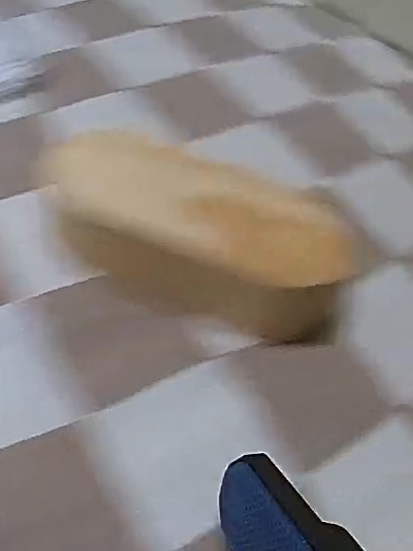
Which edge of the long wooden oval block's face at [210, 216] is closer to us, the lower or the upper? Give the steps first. Normal (right, down, forward): [0.21, -0.64, -0.74]
Result: Lower
